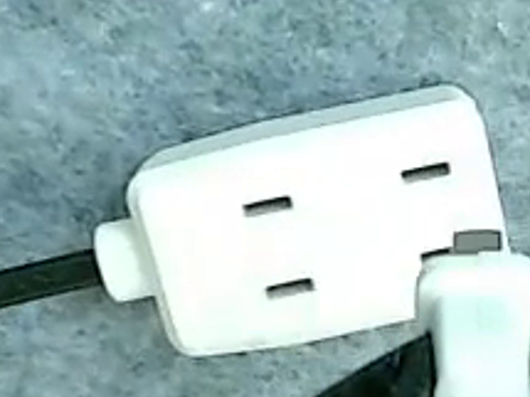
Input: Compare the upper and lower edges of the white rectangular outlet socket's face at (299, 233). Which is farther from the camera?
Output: Lower.
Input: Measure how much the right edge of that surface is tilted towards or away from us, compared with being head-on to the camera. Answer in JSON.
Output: {"direction": "towards", "degrees": 3}
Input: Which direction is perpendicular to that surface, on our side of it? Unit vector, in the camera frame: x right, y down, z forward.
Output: x=-0.07, y=0.26, z=-0.96
